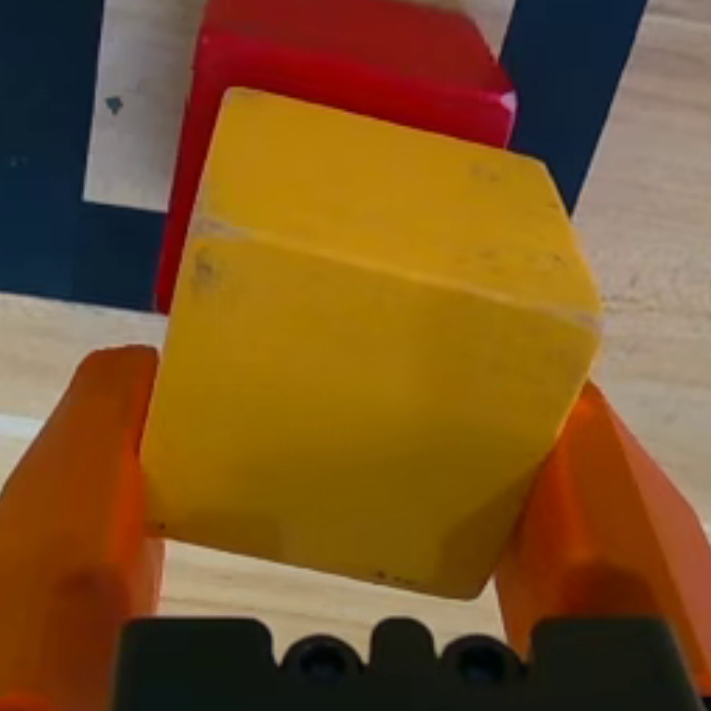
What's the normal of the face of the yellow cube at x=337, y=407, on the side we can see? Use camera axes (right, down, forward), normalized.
x=0.01, y=0.54, z=-0.84
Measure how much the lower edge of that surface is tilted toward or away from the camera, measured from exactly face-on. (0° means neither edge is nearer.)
away from the camera by 36 degrees
